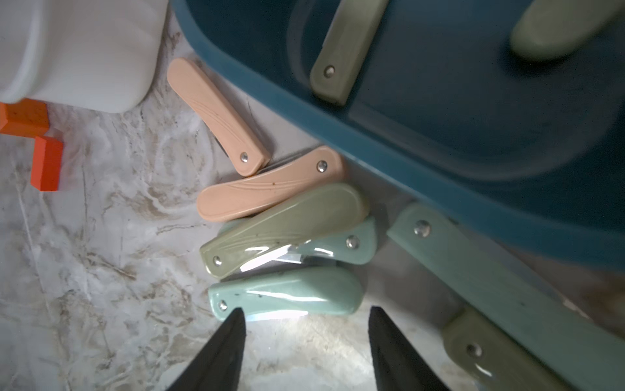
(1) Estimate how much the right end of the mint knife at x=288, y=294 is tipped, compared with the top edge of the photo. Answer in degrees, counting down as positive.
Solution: -4
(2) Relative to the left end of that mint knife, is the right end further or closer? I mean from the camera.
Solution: closer
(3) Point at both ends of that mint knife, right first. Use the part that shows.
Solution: x=363, y=288 and x=207, y=300
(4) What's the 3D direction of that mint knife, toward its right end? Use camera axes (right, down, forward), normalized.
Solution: (0.90, -0.22, -0.37)
